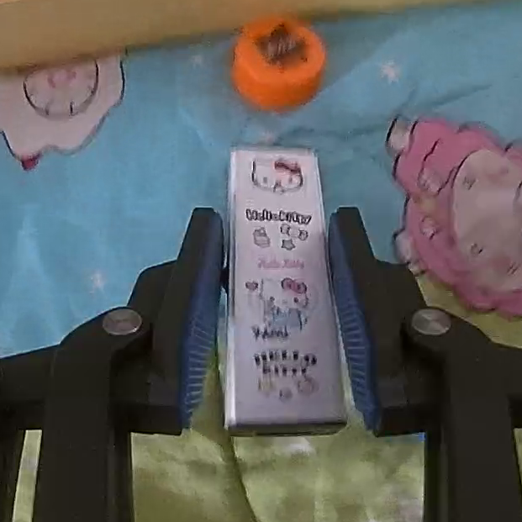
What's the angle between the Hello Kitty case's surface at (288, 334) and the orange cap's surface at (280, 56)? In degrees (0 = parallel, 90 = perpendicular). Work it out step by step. Normal (right, down, forward): (0.02, -0.35, -0.94)
Other normal: (0.11, -0.27, -0.96)
Result: 7 deg
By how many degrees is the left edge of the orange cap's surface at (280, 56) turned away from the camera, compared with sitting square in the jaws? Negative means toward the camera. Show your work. Normal (right, down, forward): (0.11, -0.27, -0.96)
Line between the fingertips: (1.00, 0.01, -0.02)
Result: -7
